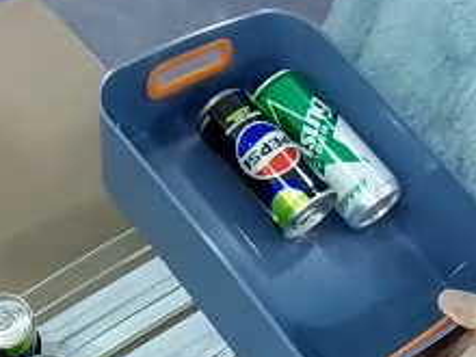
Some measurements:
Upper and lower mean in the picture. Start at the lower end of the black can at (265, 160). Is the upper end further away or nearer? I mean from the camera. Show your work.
Ends: upper (213, 97); lower (317, 224)
Axis, lower to upper (right, down, forward): x=-0.57, y=-0.73, z=0.38
Result: further away
